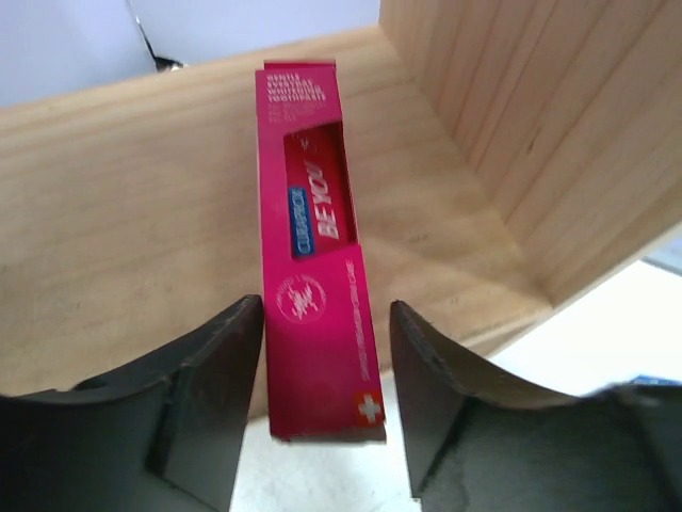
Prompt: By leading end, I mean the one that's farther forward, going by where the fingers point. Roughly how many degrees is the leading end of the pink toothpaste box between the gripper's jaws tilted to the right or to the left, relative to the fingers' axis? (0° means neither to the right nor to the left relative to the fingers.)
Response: 7° to the left

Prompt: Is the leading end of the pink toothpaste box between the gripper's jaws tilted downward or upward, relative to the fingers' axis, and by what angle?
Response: 11° upward

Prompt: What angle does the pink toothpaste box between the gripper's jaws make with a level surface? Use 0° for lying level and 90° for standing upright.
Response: 3°

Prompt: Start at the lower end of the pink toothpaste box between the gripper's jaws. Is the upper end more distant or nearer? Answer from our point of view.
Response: more distant

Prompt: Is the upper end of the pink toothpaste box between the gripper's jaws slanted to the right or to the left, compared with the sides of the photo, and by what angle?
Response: 5° to the left

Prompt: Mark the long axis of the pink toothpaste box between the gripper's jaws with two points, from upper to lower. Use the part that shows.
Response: column 293, row 60 and column 327, row 444

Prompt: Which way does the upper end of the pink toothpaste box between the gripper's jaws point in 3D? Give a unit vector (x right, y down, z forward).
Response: (-0.11, -0.87, 0.48)

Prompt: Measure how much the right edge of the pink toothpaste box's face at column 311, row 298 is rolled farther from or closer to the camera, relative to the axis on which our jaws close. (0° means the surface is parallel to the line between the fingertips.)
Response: 1° farther from the camera

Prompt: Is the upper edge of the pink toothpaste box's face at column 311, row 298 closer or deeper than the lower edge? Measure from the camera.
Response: deeper

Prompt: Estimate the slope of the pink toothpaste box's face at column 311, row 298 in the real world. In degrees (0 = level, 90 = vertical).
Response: 1°

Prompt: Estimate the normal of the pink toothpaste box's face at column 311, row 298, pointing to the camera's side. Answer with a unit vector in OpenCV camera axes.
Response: (0.02, -0.46, -0.89)

